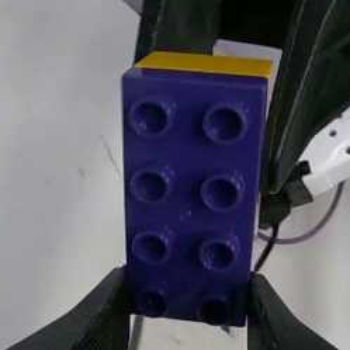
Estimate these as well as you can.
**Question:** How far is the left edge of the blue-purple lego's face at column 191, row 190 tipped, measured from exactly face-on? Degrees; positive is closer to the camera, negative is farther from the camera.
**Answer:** -8

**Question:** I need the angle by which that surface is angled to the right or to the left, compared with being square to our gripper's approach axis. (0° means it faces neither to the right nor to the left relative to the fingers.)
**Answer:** 5 deg left.

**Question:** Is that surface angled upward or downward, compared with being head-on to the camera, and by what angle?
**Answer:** 21 deg down.

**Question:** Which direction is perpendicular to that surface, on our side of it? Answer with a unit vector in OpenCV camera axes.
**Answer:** (-0.15, 0.33, -0.93)

